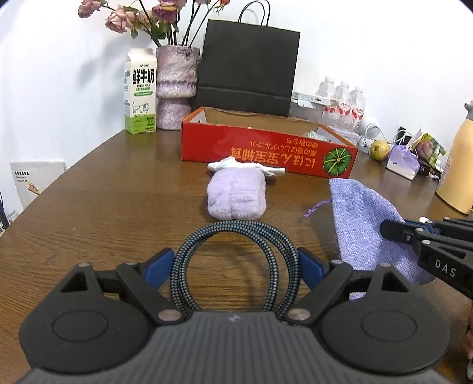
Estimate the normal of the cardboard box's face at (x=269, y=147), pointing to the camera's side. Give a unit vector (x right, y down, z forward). [-0.01, 0.51, -0.86]
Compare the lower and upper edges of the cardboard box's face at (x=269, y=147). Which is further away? the lower edge
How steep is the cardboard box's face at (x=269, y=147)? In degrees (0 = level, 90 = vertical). 88°
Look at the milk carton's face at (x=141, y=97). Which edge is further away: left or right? the right edge
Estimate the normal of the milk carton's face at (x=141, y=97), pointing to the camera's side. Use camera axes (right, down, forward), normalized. [0.66, 0.41, -0.63]
